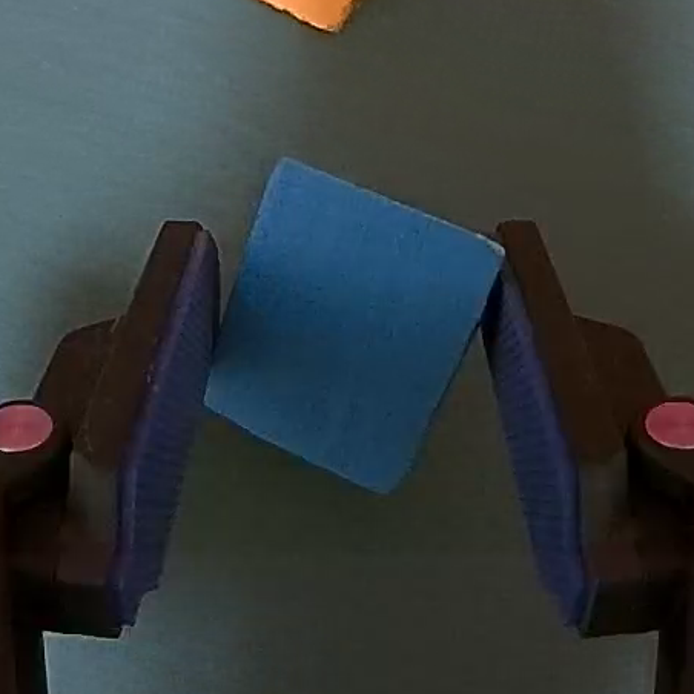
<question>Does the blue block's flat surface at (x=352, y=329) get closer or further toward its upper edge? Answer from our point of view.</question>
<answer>Closer.</answer>
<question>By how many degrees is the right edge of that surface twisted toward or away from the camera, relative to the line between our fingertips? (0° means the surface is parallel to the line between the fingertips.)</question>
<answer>18 degrees toward.</answer>
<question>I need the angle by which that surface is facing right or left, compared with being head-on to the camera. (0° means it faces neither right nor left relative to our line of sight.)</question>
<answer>19 degrees left.</answer>
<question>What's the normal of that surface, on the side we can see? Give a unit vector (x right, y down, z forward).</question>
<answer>[-0.31, 0.38, -0.87]</answer>
